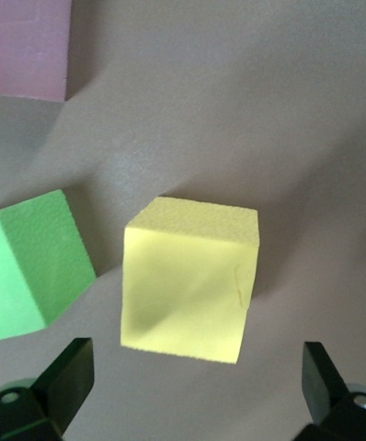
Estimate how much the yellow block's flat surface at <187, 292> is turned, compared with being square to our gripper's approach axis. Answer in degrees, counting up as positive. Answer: -12
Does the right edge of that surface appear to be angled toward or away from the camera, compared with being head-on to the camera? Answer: Toward.
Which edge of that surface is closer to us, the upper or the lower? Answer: Upper.
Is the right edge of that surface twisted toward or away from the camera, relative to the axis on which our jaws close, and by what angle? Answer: Toward by 4 degrees.
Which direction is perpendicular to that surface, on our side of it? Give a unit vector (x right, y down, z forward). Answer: x=-0.16, y=0.28, z=-0.95
